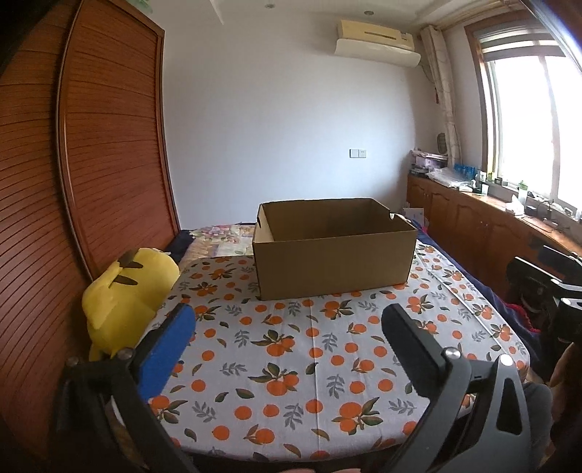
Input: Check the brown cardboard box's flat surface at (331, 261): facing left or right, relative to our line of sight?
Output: right
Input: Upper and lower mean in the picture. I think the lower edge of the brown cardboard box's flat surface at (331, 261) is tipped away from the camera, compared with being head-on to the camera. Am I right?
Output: yes
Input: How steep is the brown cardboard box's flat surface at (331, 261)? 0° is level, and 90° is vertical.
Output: 87°
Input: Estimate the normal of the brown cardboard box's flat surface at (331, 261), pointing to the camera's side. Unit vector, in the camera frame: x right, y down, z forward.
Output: [0.09, 0.44, -0.89]
